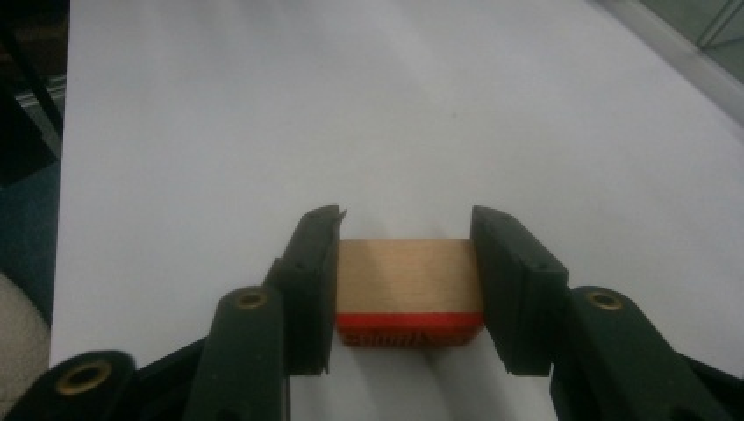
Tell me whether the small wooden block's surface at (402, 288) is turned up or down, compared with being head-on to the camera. Up
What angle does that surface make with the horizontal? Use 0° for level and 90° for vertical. 4°
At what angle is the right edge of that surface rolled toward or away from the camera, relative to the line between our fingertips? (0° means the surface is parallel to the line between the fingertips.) 0°
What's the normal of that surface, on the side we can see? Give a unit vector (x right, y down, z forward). [0.01, -0.54, -0.84]
